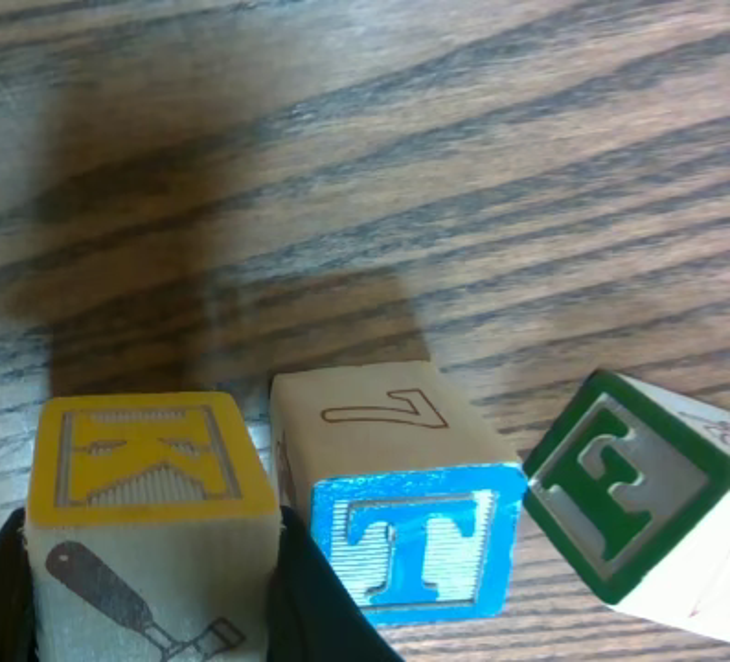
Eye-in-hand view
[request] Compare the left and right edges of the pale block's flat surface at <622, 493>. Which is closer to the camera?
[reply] Right
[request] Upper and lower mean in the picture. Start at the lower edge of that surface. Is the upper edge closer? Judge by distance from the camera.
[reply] No
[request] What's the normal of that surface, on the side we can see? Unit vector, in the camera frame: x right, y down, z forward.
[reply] [-0.82, -0.32, -0.47]
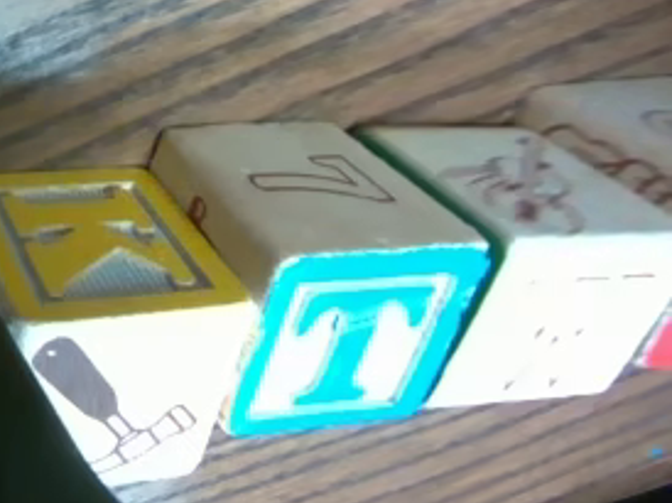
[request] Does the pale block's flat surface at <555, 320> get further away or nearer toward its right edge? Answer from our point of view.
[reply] Further away
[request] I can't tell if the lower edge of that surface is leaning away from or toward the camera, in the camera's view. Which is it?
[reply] Away
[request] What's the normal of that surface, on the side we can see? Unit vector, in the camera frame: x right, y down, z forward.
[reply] [0.57, 0.54, -0.62]
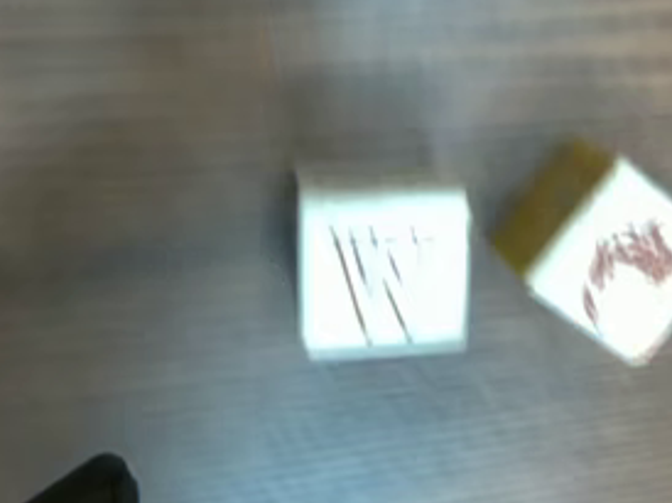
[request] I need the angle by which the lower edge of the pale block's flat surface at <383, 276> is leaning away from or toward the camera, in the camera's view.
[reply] Away by 19 deg
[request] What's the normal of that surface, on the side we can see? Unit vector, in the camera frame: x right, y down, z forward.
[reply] [0.09, 0.29, -0.95]
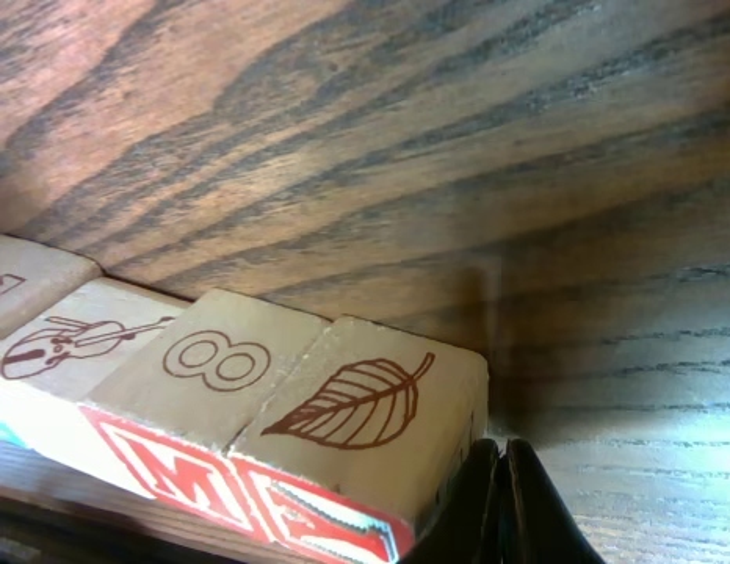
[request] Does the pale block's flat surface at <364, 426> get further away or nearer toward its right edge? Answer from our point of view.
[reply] Nearer
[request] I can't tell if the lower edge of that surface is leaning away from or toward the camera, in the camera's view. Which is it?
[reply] Toward
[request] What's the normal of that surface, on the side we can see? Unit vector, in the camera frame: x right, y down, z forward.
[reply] [-0.18, -0.72, -0.67]
